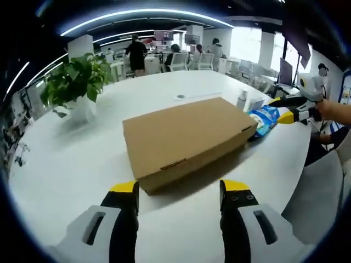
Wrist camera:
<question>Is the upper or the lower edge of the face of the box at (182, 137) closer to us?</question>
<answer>lower</answer>
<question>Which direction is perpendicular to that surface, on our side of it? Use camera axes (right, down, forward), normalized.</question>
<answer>(-0.02, -0.75, -0.66)</answer>
